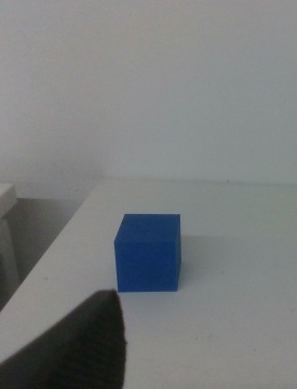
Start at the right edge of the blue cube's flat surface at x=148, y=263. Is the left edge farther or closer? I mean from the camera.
Farther
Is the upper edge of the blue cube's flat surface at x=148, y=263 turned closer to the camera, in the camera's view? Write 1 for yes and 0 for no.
1
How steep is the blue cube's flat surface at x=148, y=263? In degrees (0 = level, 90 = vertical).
89 degrees
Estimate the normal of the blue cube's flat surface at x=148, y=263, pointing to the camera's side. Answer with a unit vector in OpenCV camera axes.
[-0.16, 0.44, -0.88]
